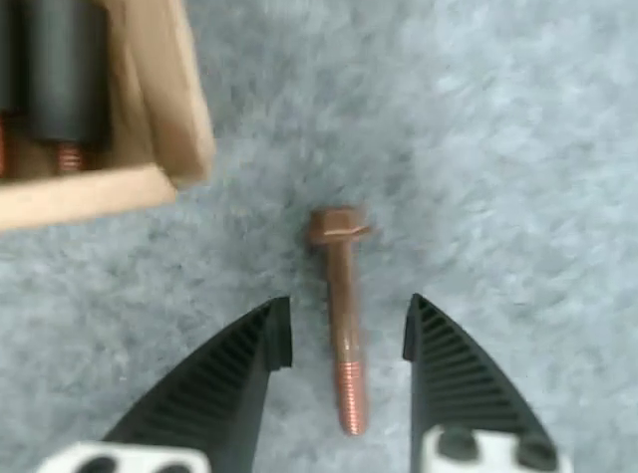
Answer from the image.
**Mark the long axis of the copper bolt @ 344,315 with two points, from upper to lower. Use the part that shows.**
334,207 and 355,435

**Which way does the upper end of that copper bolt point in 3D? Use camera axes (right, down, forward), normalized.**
[-0.09, -0.99, -0.13]

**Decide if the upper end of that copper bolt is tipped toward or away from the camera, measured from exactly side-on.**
Toward

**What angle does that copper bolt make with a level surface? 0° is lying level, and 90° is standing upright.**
2 degrees

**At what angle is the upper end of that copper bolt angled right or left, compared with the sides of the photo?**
Left by 5 degrees

